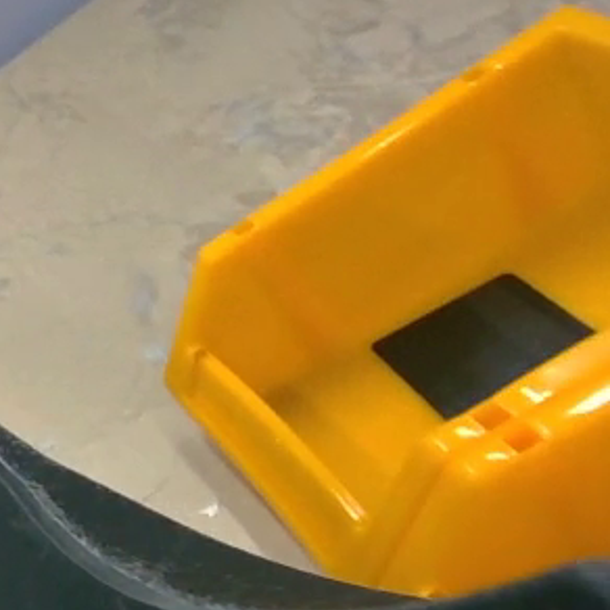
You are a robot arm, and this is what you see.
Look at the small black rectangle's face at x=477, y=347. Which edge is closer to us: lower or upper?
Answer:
The lower edge.
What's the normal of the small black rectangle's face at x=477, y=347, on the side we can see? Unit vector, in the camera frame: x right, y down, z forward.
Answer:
[-0.27, -0.61, -0.74]
